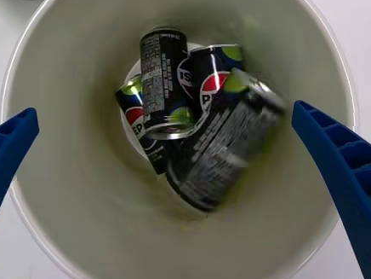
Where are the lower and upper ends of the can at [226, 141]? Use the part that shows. [183, 199] and [267, 86]
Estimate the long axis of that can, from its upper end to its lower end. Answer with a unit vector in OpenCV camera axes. (-0.56, 0.73, 0.39)
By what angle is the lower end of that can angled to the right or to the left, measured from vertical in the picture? to the left by 37°
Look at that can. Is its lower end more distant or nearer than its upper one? more distant
